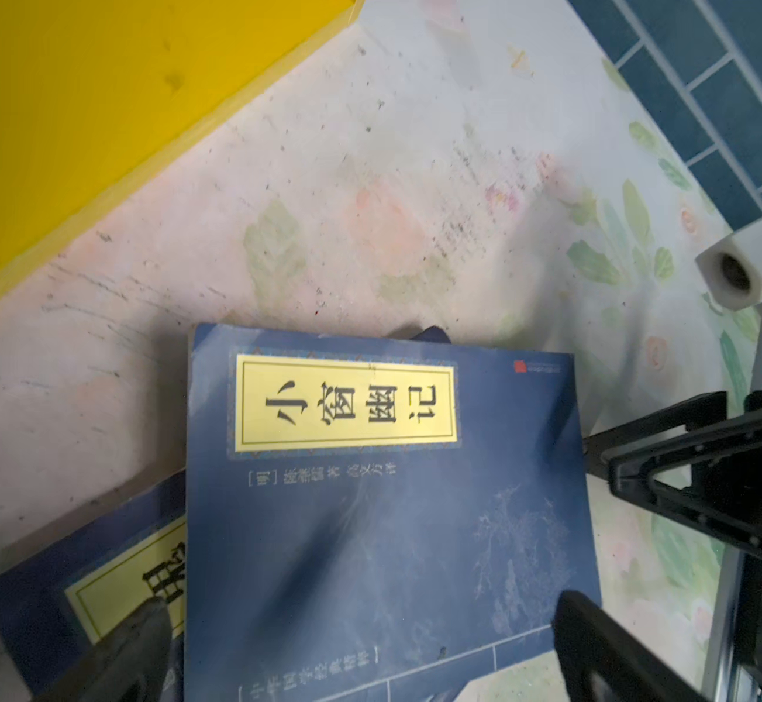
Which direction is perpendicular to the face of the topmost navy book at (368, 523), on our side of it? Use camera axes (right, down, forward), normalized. x=0.49, y=-0.18, z=-0.85
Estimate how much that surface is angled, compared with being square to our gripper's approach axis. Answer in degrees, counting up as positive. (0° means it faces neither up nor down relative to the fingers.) 34
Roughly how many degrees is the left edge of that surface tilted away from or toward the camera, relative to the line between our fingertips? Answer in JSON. {"direction": "toward", "degrees": 26}
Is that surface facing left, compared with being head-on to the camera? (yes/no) no
